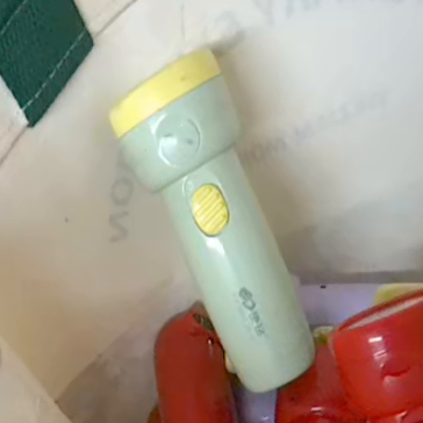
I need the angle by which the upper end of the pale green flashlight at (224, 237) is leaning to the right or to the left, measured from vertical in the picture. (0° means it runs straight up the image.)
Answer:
left by 22°
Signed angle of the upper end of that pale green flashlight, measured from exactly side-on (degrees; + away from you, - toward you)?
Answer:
-6
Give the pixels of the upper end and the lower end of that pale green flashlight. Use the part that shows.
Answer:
(158, 71) and (283, 384)
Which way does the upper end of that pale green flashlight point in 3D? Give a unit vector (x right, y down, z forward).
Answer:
(-0.43, -0.90, -0.07)
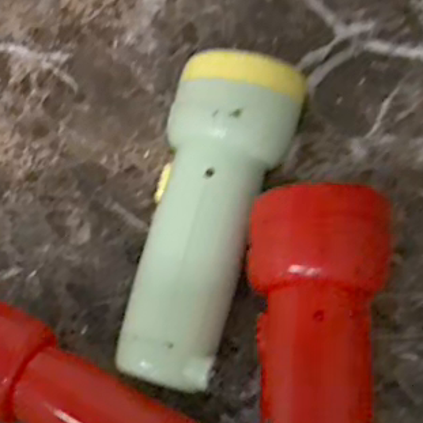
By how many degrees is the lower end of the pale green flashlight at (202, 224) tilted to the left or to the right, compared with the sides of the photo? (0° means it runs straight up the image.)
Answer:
left by 17°
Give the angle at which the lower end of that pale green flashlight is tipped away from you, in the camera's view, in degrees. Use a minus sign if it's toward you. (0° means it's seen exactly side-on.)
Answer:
-7
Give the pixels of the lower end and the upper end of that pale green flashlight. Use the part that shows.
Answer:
(152, 382) and (255, 53)
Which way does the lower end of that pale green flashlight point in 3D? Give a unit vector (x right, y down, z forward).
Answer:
(-0.28, 0.95, -0.13)
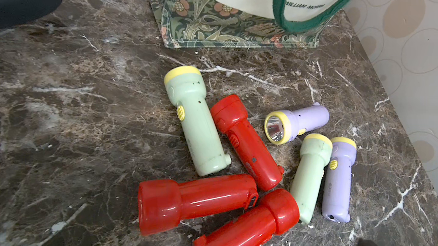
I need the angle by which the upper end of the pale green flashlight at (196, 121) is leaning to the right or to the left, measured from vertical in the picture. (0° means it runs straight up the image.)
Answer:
left by 16°
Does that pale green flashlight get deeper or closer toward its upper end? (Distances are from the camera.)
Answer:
deeper
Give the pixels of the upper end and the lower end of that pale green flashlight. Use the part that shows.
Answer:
(180, 66) and (211, 173)
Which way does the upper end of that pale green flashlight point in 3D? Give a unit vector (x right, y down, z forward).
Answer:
(-0.30, -0.93, 0.22)
